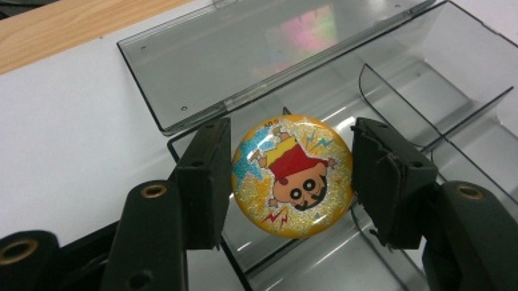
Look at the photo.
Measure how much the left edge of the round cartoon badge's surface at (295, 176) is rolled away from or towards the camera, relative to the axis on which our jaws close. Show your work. Normal (right, down, forward): [-0.05, -0.41, -0.91]
Line between the fingertips: [1.00, 0.00, -0.02]
Result: 2 degrees away.
